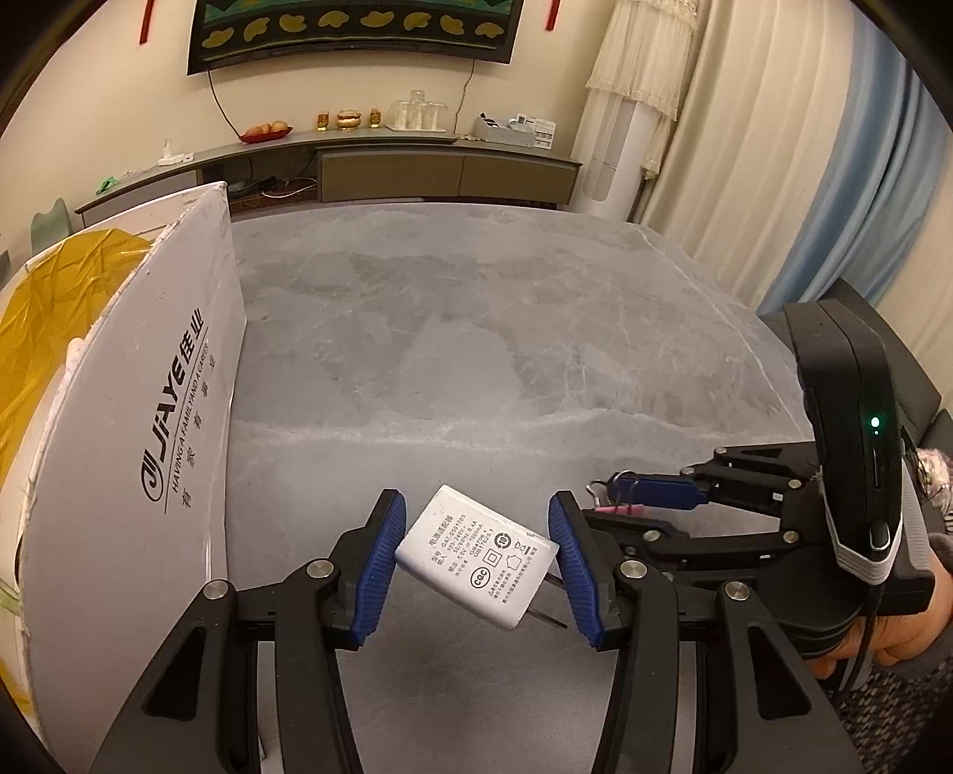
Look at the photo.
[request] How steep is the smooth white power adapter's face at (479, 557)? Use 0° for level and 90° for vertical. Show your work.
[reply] Normal (right, down, forward): (0.06, -0.65, -0.76)
Up: (0.16, -0.69, -0.70)
Result: 7°
